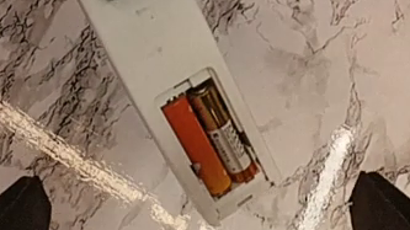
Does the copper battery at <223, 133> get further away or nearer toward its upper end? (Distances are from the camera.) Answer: nearer
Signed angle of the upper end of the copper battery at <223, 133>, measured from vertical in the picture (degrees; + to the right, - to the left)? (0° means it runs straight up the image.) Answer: -28
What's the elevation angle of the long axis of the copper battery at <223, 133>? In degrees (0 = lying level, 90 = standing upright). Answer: 30°
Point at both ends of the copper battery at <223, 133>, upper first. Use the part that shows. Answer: <198, 86> and <248, 181>
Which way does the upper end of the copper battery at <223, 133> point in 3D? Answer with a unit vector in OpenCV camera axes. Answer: (-0.42, -0.82, -0.39)
